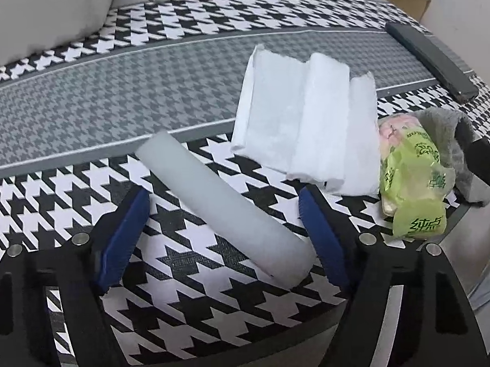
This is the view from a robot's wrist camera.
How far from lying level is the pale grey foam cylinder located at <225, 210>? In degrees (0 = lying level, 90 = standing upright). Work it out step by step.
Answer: Ends: left <146, 139>; right <308, 274>
Axis, right to left (right, down, forward): (-0.77, -0.61, 0.19)
Up: (0.11, -0.46, -0.88)
Result: 1°
